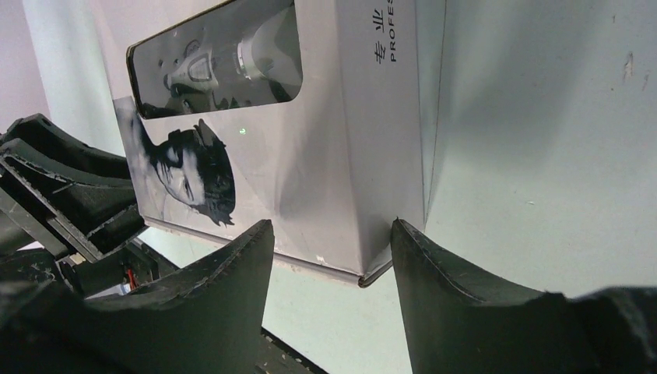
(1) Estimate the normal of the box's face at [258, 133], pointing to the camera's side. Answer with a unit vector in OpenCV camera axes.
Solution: [-0.61, 0.22, -0.76]
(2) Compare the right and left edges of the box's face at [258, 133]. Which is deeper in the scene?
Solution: Left
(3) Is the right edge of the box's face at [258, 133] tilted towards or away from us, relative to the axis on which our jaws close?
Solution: Towards
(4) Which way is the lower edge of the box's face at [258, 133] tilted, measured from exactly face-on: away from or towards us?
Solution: Away
